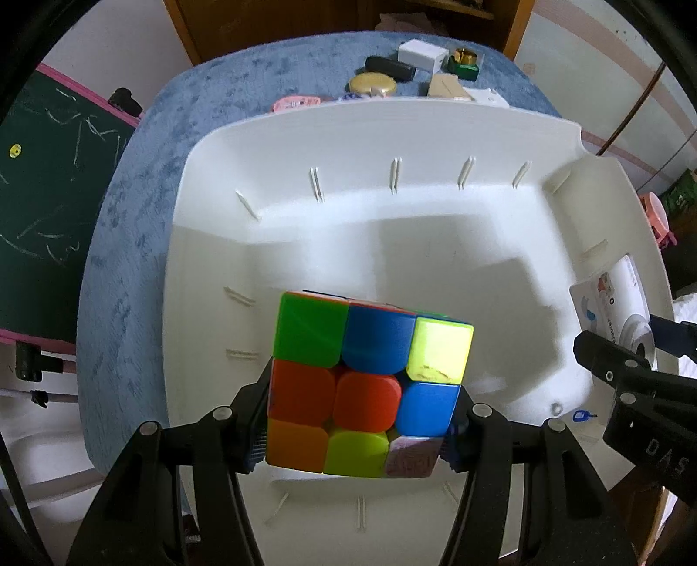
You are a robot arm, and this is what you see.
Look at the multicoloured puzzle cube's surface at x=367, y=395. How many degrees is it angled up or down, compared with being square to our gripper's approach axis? up by 14°
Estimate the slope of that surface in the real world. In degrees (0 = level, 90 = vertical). 17°
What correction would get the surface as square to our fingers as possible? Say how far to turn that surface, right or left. 0°
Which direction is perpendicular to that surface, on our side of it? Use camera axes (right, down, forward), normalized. [0.01, 0.00, -1.00]
